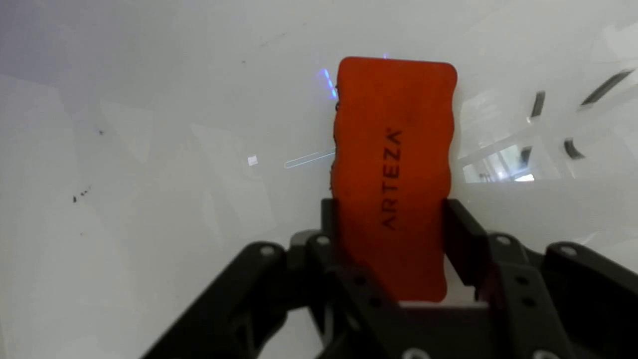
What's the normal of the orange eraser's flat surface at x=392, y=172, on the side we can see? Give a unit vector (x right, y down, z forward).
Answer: [0.01, -0.09, -1.00]
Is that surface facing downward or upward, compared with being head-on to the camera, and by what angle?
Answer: 6 deg up
